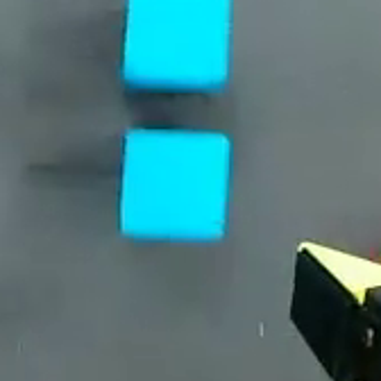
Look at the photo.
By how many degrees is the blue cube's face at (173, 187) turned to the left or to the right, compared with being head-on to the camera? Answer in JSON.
{"direction": "right", "degrees": 8}

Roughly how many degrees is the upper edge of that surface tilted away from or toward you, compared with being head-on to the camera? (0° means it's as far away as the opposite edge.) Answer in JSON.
{"direction": "toward", "degrees": 4}

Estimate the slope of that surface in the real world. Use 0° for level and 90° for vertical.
1°.

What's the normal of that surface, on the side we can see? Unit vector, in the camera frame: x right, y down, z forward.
(0.17, 0.08, -0.98)

